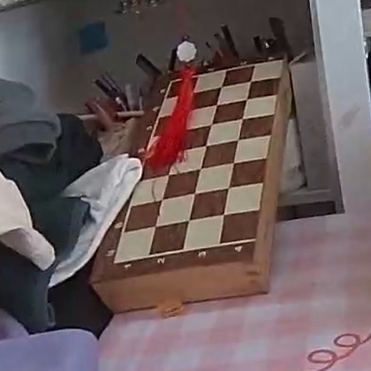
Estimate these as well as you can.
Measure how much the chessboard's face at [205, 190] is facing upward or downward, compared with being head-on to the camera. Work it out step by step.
Normal (right, down, forward): x=-0.33, y=-0.70, z=-0.64
Result: 47° up
